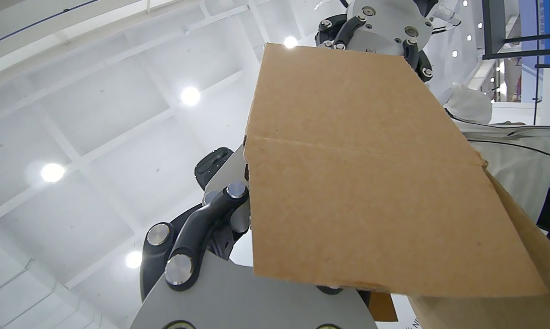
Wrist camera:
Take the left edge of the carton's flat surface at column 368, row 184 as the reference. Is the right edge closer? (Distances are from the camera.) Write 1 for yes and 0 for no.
0
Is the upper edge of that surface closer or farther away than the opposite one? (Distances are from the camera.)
Farther away
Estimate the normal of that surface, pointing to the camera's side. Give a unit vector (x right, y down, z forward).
x=0.08, y=-0.56, z=-0.82
